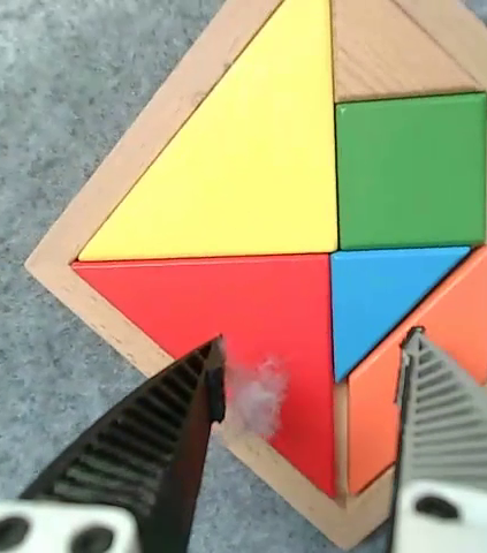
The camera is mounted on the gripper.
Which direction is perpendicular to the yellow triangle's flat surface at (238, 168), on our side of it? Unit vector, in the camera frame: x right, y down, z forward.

x=-0.13, y=0.18, z=-0.98

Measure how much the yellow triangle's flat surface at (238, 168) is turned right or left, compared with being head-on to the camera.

8° left

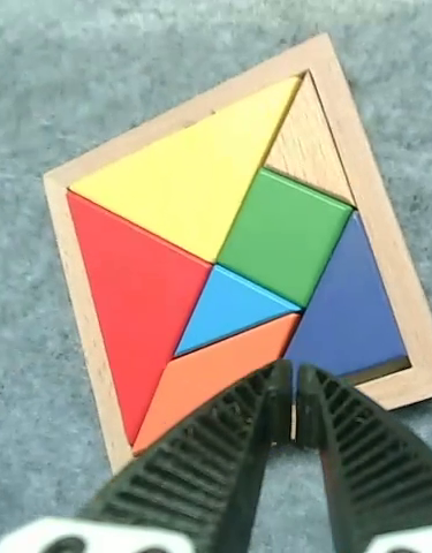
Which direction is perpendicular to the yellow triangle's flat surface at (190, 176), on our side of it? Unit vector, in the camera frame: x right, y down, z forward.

x=-0.46, y=-0.10, z=-0.88

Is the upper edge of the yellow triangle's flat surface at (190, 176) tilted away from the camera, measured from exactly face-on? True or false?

true

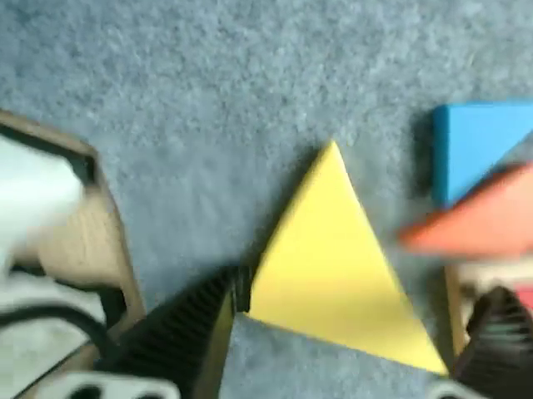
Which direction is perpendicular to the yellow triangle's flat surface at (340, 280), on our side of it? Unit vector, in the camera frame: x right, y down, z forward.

x=-0.03, y=0.29, z=-0.96

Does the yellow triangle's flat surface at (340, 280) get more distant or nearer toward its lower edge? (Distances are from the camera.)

more distant

